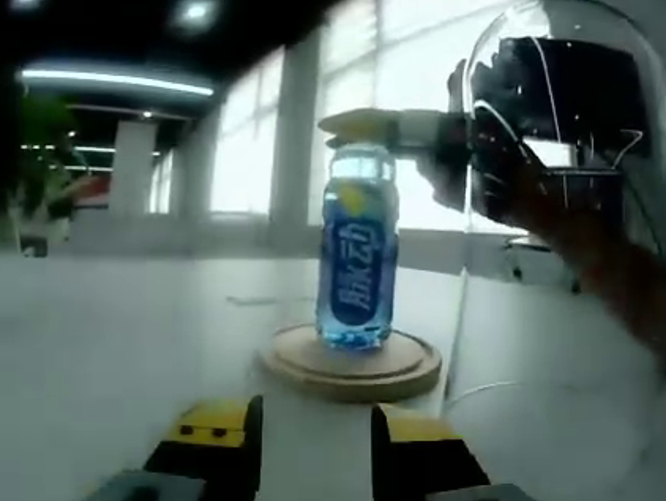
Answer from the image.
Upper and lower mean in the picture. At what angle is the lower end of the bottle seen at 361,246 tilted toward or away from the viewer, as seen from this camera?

Away by 6 degrees.

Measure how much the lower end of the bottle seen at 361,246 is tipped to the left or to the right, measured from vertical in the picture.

Left by 3 degrees.

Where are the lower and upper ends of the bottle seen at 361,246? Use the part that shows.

356,349 and 365,144

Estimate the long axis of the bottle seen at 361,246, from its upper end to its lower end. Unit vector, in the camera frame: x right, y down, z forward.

x=-0.03, y=0.99, z=0.11

